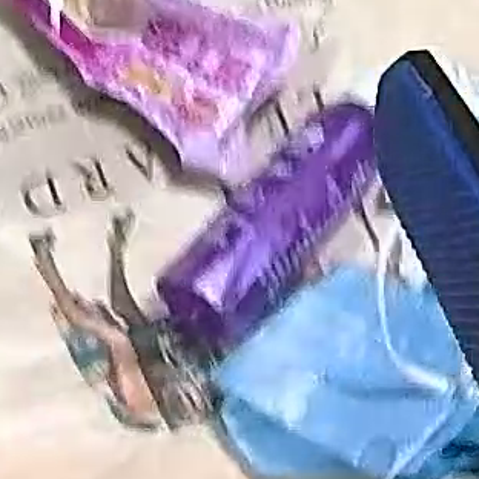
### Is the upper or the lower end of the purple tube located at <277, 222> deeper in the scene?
The upper end

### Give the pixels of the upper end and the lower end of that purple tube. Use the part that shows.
<370, 110> and <180, 330>

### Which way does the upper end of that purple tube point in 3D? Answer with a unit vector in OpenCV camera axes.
[0.61, -0.71, 0.34]

